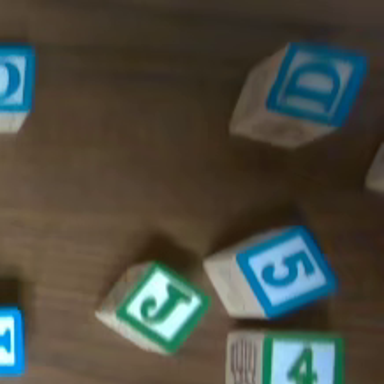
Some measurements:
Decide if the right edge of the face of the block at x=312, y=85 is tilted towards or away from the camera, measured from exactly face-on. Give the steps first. Normal (right, down, forward): x=0.37, y=-0.18, z=-0.91
Result: away
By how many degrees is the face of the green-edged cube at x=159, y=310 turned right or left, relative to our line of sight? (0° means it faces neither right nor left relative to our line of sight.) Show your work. Normal (right, down, forward): x=0.36, y=-0.17, z=-0.92
Result: right by 19 deg
